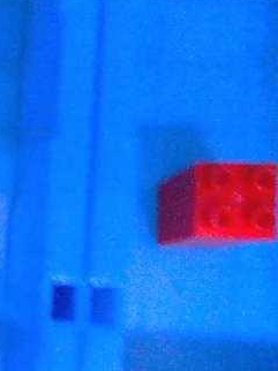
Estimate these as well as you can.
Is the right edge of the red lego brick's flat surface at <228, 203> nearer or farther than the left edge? Farther.
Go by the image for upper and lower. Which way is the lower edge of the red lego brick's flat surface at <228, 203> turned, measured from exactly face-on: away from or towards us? Towards us.
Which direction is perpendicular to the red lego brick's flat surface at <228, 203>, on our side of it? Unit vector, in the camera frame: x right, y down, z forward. x=0.28, y=-0.24, z=-0.93
